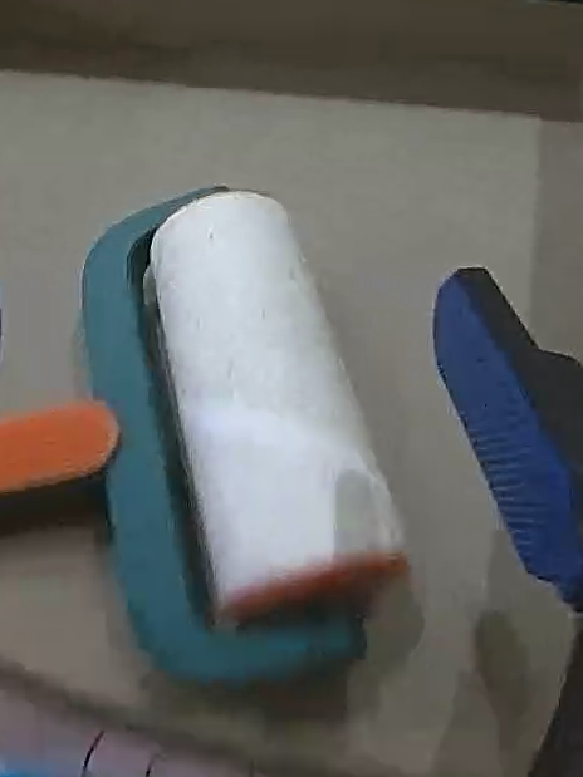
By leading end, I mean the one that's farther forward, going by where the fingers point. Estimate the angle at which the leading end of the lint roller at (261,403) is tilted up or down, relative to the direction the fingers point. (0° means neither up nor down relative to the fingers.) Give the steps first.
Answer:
Ends: upper (216,193); lower (307,609)
Axis, lower to upper (right, down, forward): [-0.21, -0.88, 0.43]
Fingers: [-0.09, -0.61, 0.79]
Result: Up by 26°.
